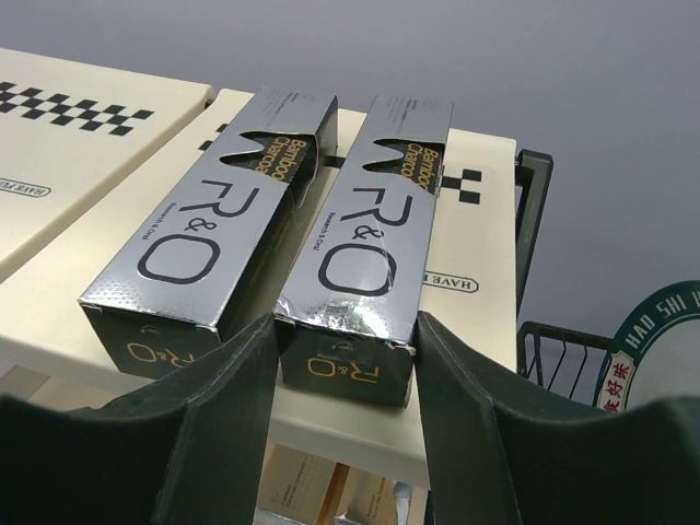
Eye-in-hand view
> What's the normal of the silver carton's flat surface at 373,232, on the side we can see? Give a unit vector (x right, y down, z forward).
(0.04, -0.73, -0.68)
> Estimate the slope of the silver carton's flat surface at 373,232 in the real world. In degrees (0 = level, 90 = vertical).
2°
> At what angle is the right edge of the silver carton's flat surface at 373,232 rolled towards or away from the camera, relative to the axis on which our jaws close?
2° away
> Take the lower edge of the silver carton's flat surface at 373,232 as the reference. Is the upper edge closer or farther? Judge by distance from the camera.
farther
